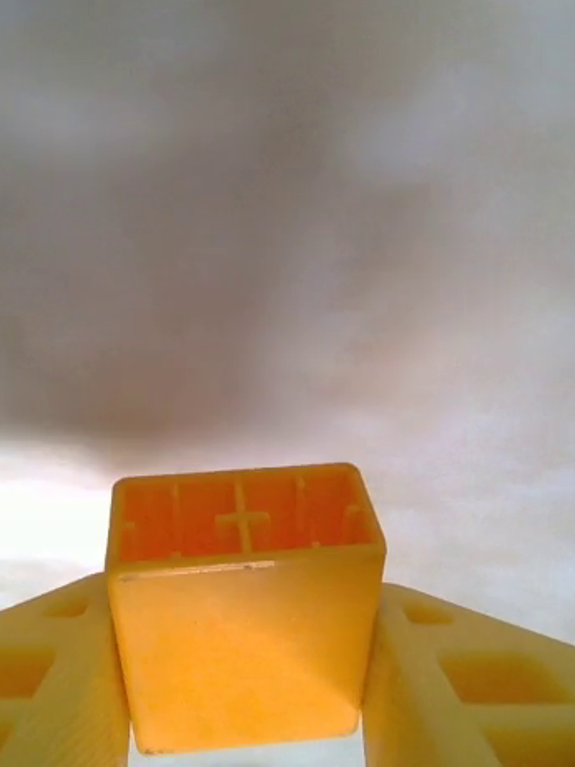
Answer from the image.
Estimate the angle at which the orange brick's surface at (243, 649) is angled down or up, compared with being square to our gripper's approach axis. 2° down.
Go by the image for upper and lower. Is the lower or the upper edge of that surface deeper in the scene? Lower.
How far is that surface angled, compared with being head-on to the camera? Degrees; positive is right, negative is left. 8
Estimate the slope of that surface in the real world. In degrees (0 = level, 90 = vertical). 14°.
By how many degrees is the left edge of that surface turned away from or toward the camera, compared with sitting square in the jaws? 5° toward.
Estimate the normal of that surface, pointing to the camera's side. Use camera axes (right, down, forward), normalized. x=0.14, y=0.48, z=-0.86
